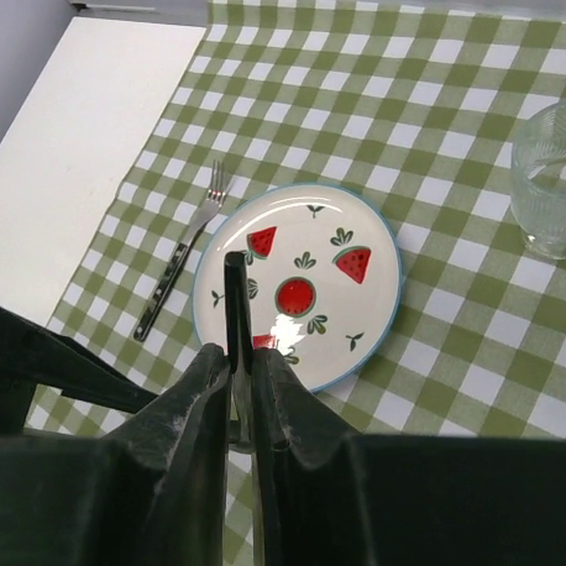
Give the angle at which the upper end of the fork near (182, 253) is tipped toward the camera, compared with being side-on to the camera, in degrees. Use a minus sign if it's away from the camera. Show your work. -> Ends: upper (230, 167); lower (135, 339)
Axis, lower to upper (right, down, forward): [0.46, -0.88, 0.14]
Result: -6
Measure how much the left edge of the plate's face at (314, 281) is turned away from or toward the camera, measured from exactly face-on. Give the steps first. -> Normal (right, down, forward): [-0.40, -0.31, -0.86]
Result: away from the camera by 21°
